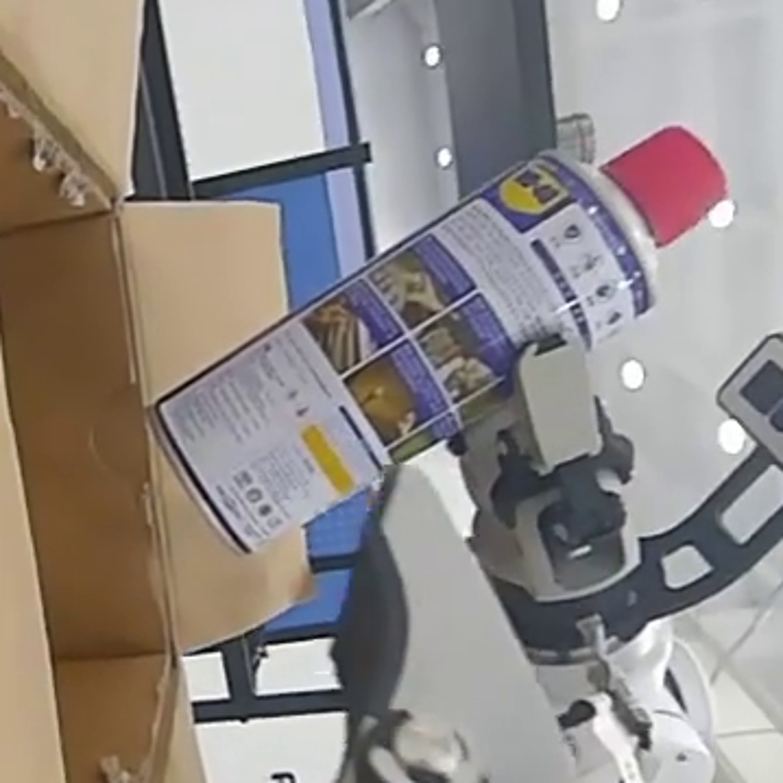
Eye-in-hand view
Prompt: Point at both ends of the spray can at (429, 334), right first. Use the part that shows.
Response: (705, 146) and (194, 493)

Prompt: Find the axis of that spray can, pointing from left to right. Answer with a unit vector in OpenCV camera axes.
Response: x=0.82, y=-0.57, z=0.09

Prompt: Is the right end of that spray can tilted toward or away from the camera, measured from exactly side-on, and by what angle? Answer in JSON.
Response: {"direction": "away", "degrees": 9}

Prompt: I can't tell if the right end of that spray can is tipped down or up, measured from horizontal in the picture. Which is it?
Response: up

